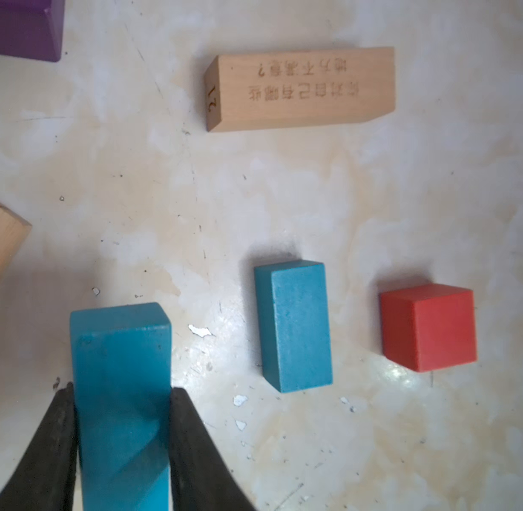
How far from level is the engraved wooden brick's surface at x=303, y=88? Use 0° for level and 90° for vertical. 1 degree
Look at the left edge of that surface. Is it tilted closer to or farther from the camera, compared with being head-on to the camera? closer
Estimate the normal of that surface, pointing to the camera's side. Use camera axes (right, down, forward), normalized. [0.54, 0.10, -0.84]
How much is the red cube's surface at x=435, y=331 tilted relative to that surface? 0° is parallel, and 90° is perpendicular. 5 degrees
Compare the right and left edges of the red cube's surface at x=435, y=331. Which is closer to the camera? left
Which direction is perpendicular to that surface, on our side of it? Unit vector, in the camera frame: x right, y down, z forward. [0.49, 0.04, -0.87]
